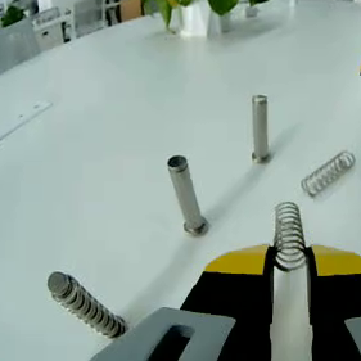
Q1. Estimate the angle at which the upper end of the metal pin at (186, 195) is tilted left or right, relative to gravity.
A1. 0°.

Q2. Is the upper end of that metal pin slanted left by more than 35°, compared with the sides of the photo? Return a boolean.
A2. False

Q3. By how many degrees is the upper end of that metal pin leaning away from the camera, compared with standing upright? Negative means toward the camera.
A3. -1

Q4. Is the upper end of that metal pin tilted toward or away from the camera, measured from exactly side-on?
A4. Toward the camera.

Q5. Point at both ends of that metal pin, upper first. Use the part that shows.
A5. (174, 155) and (198, 235)

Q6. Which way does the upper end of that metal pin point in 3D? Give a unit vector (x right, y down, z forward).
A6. (-0.20, -0.72, -0.66)

